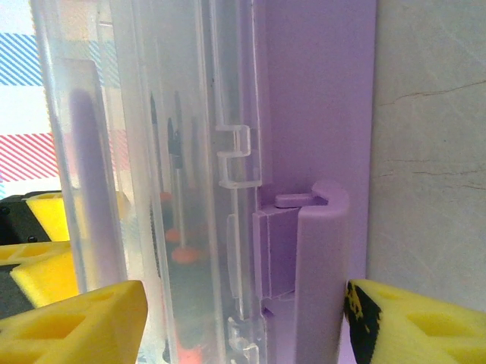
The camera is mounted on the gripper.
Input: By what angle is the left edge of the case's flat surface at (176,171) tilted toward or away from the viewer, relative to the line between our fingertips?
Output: 3° toward the viewer
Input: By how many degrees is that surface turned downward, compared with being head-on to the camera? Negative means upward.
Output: 8
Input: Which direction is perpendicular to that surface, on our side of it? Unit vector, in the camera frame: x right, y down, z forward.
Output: (0.05, 0.18, -0.98)
